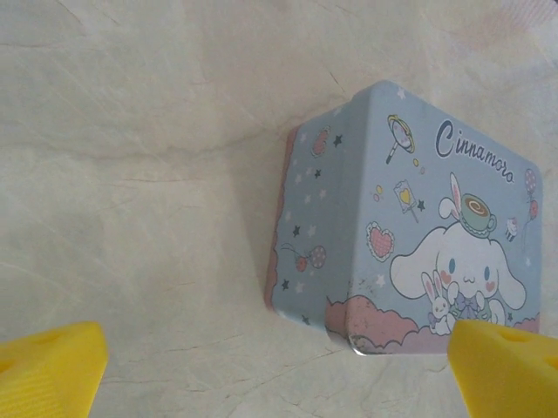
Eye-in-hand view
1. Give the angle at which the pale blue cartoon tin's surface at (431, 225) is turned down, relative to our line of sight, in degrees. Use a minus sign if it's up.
-3
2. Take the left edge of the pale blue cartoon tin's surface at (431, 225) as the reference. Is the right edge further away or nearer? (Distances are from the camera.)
Further away
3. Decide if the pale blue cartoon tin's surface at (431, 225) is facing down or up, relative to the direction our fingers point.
Up
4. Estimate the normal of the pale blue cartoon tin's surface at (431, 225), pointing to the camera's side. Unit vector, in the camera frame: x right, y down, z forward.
(0.52, -0.06, -0.85)
